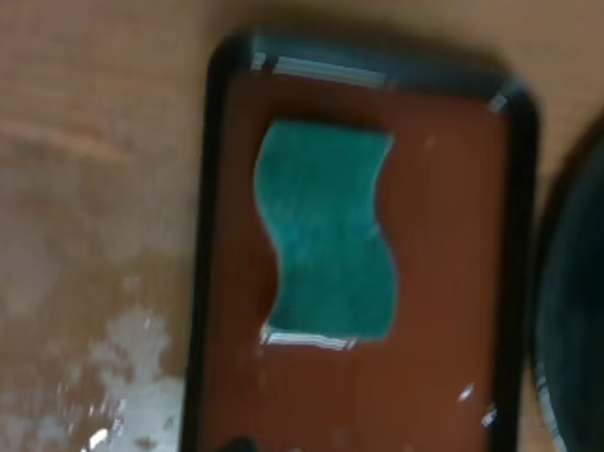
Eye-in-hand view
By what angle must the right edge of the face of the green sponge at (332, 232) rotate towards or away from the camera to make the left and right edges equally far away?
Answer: Turn it 6 deg towards the camera.
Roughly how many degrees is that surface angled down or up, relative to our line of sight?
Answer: 2 deg up.
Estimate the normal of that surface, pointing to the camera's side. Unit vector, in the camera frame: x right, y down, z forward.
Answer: [0.06, -0.05, -1.00]
